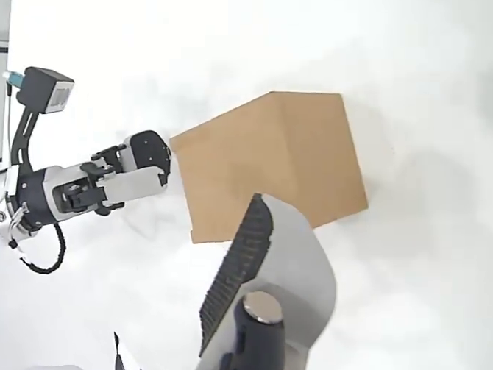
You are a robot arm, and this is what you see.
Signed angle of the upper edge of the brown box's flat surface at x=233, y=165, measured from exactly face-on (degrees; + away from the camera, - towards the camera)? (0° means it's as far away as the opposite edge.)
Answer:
-3
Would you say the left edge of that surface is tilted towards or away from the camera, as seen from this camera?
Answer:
Away.
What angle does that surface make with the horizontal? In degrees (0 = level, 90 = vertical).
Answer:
6°.
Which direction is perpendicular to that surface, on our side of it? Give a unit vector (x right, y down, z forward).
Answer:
x=-0.48, y=0.08, z=-0.87
